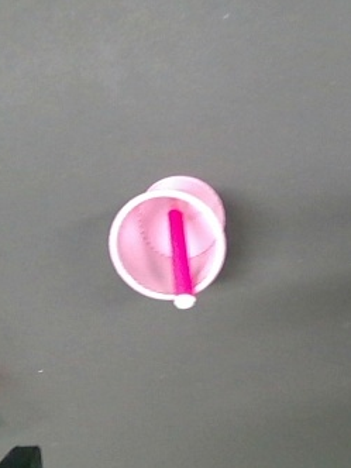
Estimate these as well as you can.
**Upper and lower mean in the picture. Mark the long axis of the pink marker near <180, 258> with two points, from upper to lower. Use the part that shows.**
<175, 209> and <185, 308>

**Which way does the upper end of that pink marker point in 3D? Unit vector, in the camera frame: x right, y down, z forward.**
[-0.08, -0.82, 0.57]

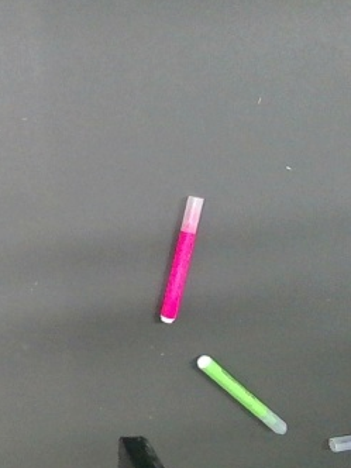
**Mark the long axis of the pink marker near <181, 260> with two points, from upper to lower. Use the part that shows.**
<196, 197> and <167, 322>

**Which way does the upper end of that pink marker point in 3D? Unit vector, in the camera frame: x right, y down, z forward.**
[0.20, -0.97, -0.12]

